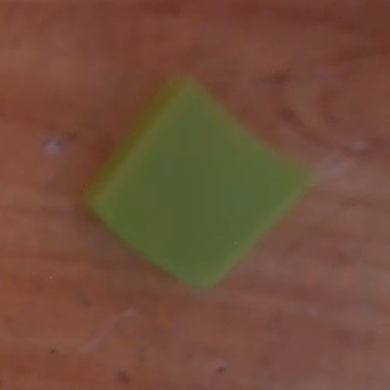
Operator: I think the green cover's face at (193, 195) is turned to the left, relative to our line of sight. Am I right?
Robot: No.
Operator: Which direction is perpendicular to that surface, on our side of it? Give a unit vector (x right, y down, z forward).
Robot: [0.33, 0.17, -0.93]
